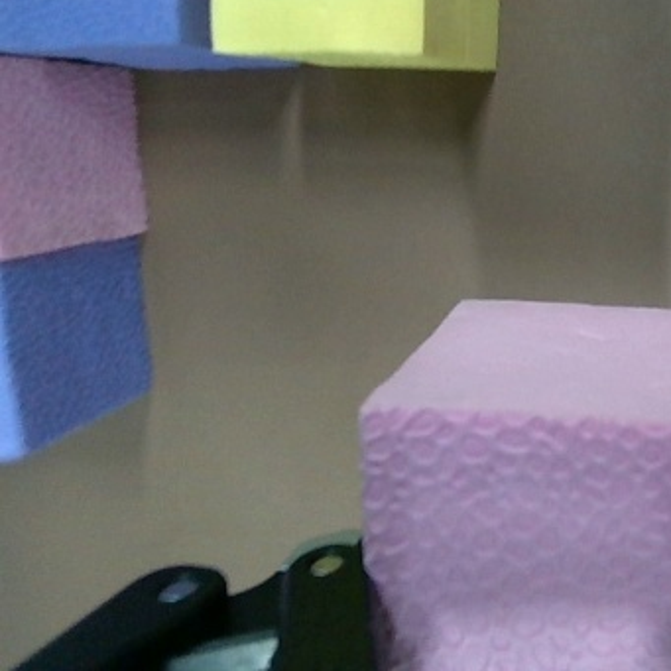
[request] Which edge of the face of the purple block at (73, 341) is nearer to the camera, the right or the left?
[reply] left
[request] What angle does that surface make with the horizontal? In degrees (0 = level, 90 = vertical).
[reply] 85 degrees
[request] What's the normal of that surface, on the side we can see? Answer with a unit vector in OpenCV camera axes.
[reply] [0.91, 0.01, -0.41]
